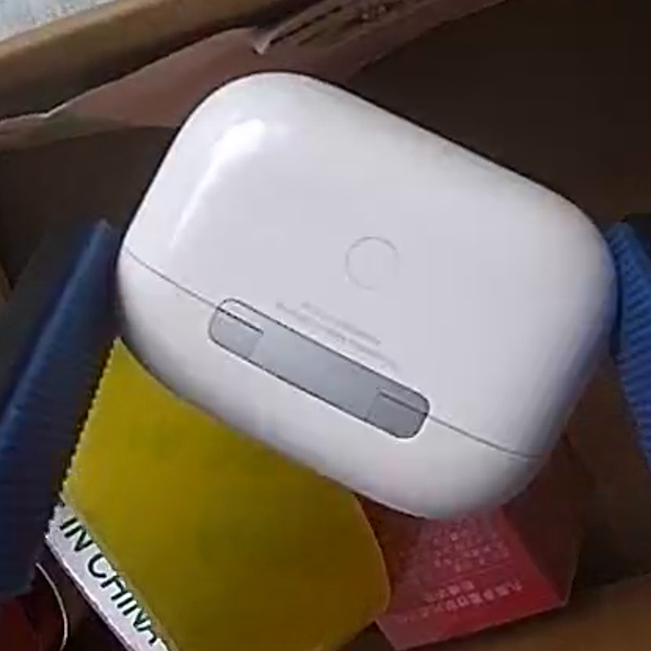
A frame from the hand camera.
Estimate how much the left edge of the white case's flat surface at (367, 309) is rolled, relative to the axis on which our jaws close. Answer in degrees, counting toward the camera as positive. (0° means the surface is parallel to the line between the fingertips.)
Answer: -7
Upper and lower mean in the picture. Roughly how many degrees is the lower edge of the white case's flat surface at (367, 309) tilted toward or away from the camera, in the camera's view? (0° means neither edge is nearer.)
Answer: 4° toward the camera
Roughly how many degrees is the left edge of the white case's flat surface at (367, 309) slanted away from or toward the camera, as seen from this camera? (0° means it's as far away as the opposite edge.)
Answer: 6° away from the camera
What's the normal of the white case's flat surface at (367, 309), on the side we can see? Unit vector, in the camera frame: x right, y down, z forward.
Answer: (-0.14, -0.05, -0.99)
